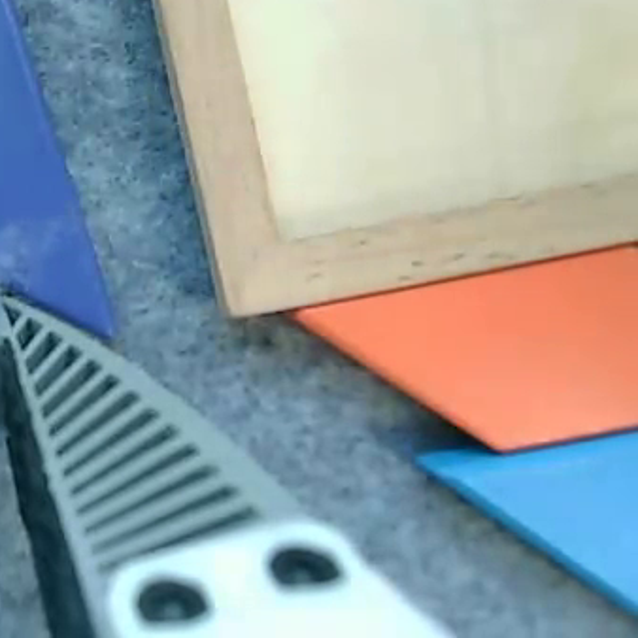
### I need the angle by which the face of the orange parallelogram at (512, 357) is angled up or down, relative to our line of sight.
Down by 6 degrees

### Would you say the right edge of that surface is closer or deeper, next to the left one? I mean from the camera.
Deeper

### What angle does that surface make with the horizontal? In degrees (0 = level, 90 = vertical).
0 degrees

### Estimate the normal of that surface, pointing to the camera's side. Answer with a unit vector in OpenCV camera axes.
[0.23, 0.07, -0.97]

